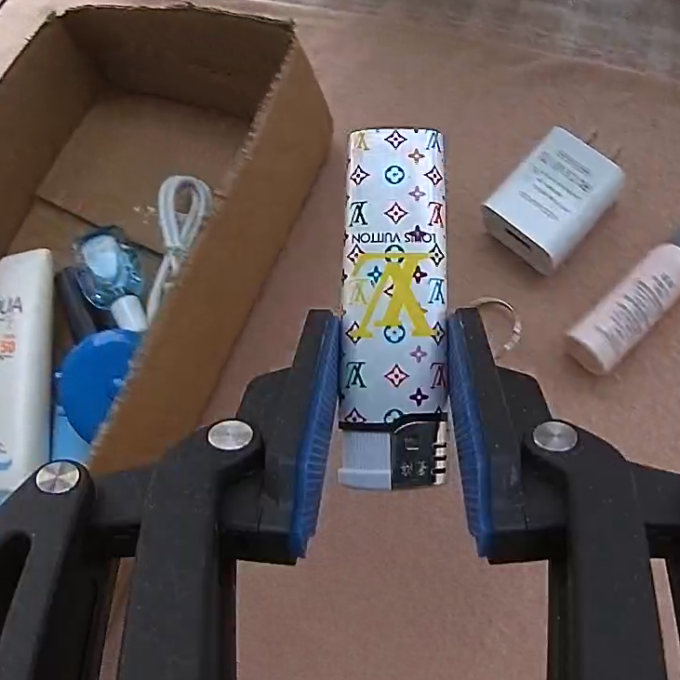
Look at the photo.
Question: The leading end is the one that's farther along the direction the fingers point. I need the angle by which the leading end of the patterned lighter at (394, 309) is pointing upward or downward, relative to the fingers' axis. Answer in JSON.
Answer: {"direction": "up", "degrees": 55}

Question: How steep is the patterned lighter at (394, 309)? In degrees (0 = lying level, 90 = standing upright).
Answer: 11°.

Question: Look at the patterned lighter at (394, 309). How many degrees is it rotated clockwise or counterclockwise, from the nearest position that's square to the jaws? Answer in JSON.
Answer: {"direction": "CW", "degrees": 4}

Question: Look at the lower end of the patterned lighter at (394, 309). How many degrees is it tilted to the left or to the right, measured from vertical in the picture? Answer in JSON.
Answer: {"direction": "left", "degrees": 3}

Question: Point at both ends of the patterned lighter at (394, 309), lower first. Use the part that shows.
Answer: (383, 489) and (404, 127)

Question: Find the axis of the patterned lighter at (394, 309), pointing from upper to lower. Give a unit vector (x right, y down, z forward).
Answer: [-0.08, 0.99, -0.07]

